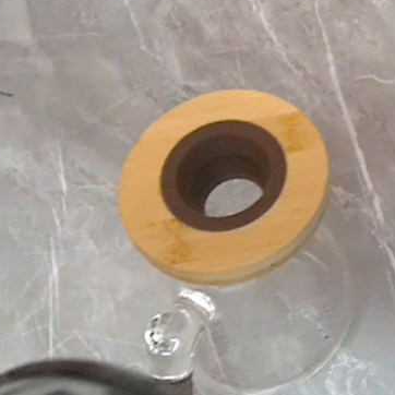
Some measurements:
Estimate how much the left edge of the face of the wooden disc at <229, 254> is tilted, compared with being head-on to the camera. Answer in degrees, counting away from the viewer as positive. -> 15
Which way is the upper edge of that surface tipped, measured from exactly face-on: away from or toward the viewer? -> Away
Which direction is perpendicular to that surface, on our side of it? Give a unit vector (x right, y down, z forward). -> (-0.25, -0.55, -0.80)
